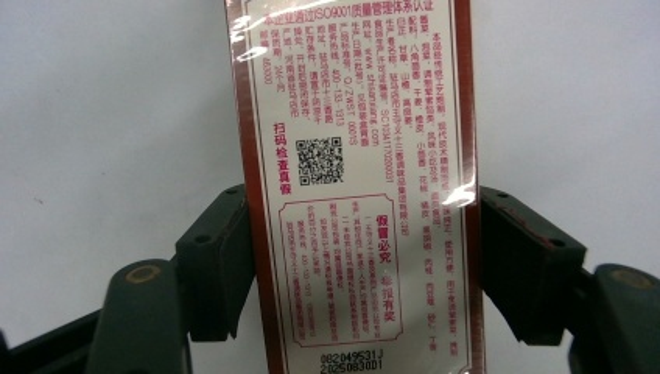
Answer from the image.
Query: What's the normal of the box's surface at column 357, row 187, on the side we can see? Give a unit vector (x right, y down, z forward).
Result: (-0.02, 0.11, -0.99)
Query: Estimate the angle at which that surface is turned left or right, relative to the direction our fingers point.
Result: left by 1 degree
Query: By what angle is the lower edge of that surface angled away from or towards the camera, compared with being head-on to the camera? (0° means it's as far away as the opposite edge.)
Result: away by 7 degrees
